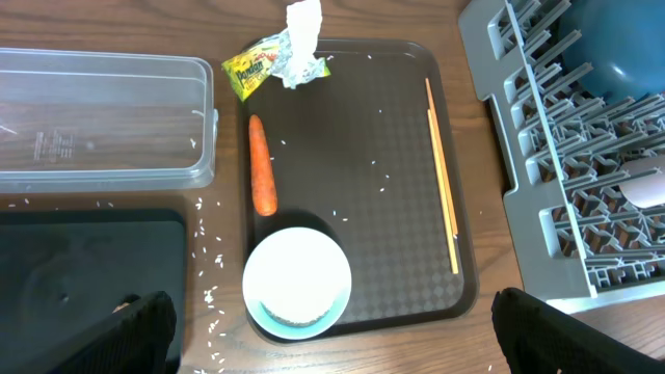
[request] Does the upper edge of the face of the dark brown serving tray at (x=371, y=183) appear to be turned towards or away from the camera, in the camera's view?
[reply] Away
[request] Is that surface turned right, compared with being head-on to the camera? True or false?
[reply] True
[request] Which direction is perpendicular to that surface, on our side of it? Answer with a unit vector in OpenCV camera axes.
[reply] x=0.17, y=-0.24, z=-0.96
